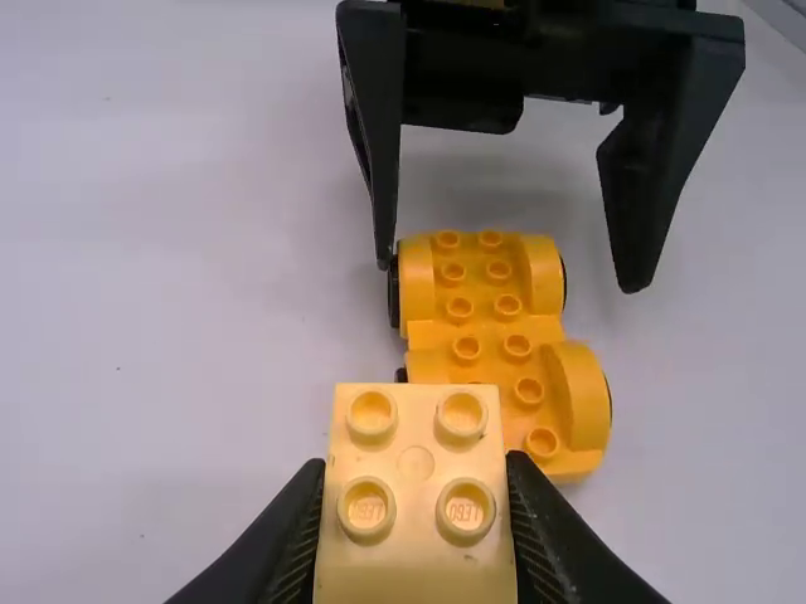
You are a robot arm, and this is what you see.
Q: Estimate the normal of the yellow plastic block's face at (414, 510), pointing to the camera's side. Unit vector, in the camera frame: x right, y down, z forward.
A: [-0.03, -0.57, -0.82]
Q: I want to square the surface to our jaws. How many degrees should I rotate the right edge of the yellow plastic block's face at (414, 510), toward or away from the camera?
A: Turn it 1° away from the camera.
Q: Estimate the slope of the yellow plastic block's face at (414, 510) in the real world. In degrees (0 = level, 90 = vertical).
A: 5°.
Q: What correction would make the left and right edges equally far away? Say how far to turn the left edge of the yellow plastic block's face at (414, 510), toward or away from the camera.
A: Turn it 1° toward the camera.
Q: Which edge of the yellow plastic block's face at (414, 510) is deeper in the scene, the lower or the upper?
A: Upper.
